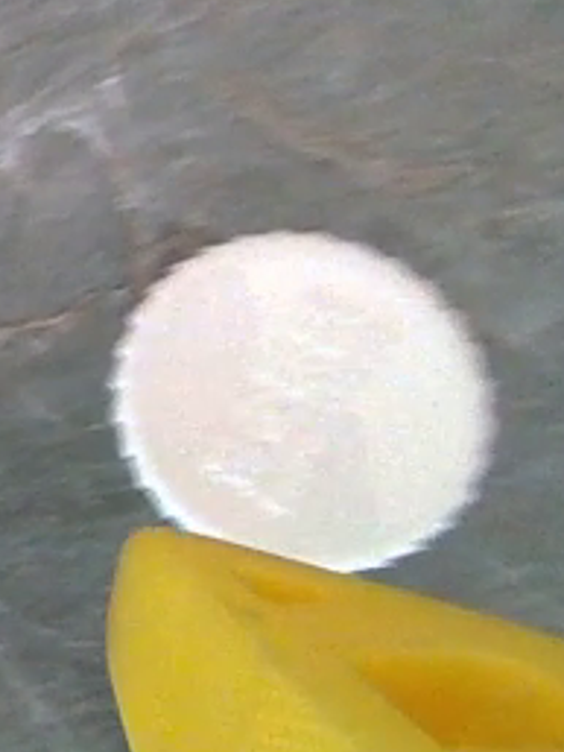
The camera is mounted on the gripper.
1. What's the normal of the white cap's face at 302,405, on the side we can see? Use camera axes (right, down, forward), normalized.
(0.14, 0.05, -0.99)
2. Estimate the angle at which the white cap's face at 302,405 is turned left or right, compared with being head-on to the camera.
Right by 9 degrees.
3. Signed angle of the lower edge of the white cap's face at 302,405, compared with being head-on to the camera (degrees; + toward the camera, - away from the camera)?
-4
